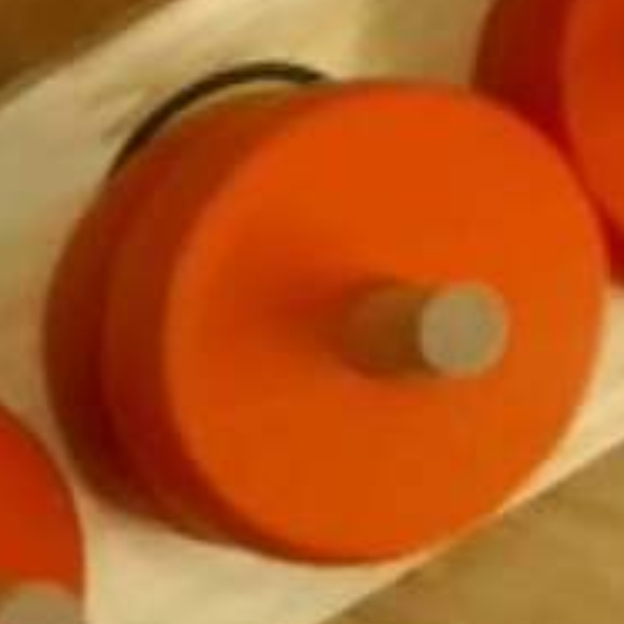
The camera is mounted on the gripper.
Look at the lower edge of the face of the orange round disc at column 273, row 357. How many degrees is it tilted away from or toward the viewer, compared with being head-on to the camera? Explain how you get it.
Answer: Normal (right, down, forward): (0.50, 0.01, -0.87)
Result: 2° away
